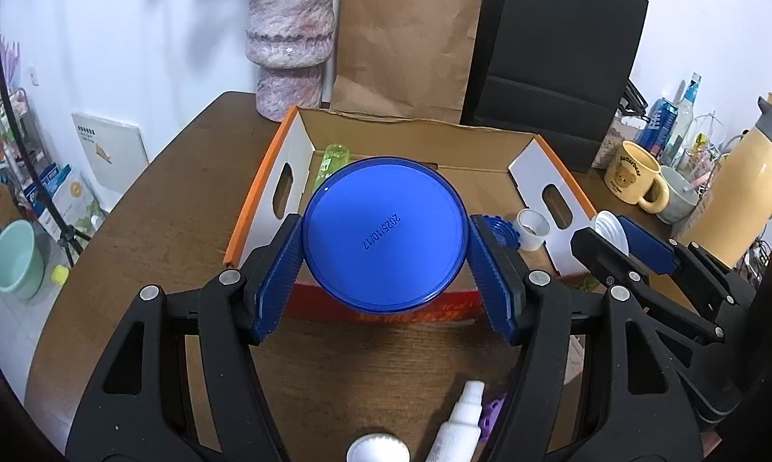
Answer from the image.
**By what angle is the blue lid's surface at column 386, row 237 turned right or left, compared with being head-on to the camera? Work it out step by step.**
Normal (right, down, forward): (0.01, -0.28, -0.96)
Result: Right by 1°

